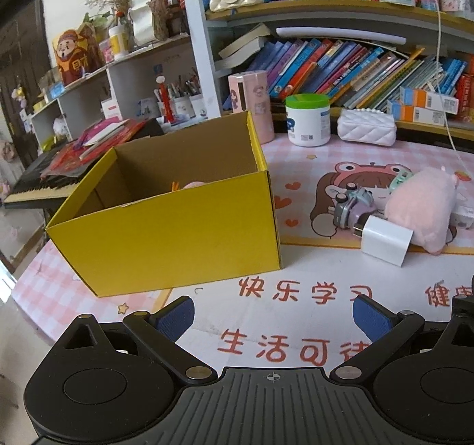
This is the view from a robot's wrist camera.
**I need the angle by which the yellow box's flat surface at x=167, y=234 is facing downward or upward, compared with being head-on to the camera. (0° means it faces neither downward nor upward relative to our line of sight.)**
42° downward.

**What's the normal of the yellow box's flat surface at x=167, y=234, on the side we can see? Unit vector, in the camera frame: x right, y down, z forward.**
[0.04, 0.62, -0.78]

